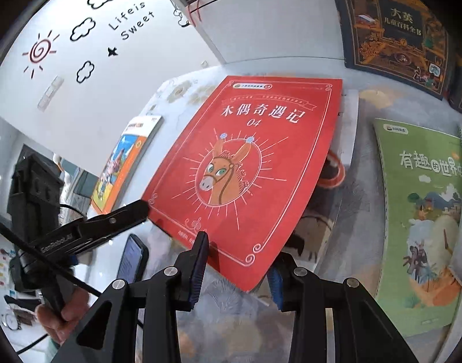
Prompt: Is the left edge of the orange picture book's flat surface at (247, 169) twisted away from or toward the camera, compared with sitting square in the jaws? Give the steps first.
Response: Normal (right, down, forward): x=-0.40, y=-0.45, z=-0.80
Line between the fingertips: x=1.00, y=0.00, z=-0.01
Result: away from the camera

